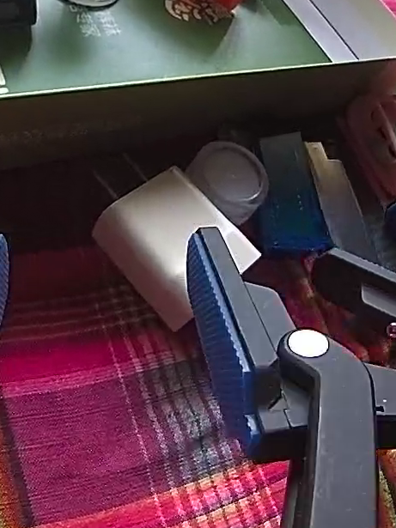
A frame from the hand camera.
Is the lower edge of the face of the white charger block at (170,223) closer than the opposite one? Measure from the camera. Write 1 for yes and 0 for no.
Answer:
1
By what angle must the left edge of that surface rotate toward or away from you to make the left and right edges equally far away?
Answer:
turn it 24° away from me
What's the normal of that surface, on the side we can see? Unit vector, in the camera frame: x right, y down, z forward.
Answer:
x=0.38, y=-0.45, z=-0.81
